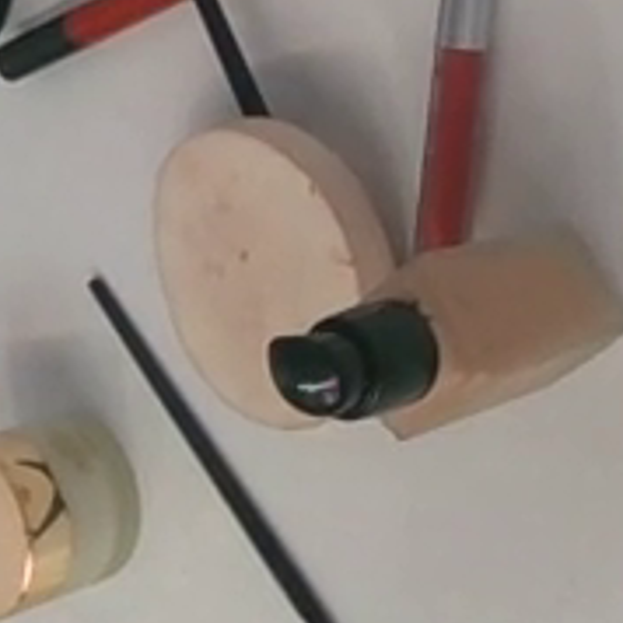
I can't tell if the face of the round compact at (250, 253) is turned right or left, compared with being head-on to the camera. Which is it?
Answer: Left.
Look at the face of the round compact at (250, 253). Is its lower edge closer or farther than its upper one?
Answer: Farther.
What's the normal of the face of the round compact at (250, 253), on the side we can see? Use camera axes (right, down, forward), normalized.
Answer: (-0.71, 0.31, -0.64)
